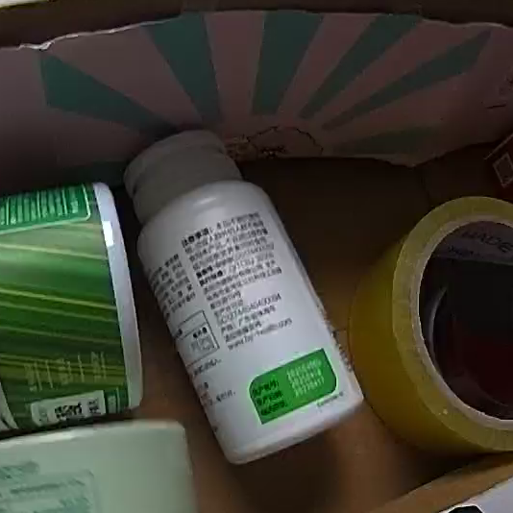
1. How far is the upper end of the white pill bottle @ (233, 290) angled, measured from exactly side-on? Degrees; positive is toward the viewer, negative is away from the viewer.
-17
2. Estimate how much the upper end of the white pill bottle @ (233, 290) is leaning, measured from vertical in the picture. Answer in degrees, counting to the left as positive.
24
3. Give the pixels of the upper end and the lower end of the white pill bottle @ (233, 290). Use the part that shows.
(164, 139) and (298, 442)
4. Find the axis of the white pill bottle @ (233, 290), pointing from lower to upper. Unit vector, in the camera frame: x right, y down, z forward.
(-0.40, -0.86, 0.31)
